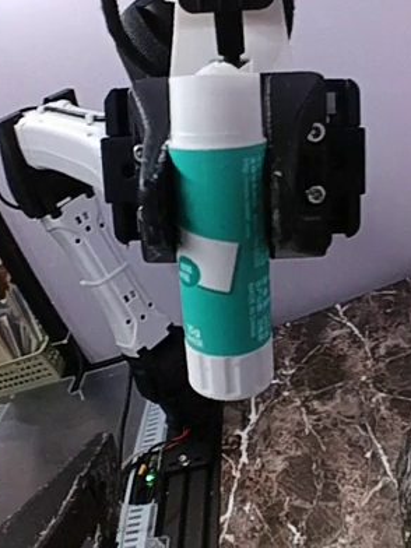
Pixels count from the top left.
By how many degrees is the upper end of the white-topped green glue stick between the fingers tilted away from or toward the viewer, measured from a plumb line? Away from the viewer by 4°.
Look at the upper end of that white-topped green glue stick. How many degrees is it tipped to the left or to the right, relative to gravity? To the right by 21°.
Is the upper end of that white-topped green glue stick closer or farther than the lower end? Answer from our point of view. Closer.
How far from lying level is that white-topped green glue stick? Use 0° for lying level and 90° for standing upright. 68°.
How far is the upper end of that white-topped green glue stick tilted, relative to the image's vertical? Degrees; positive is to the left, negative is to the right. 2
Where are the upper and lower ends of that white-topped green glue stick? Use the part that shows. 218,63 and 229,399
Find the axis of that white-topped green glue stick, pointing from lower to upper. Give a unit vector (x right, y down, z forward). [-0.04, -0.94, -0.33]
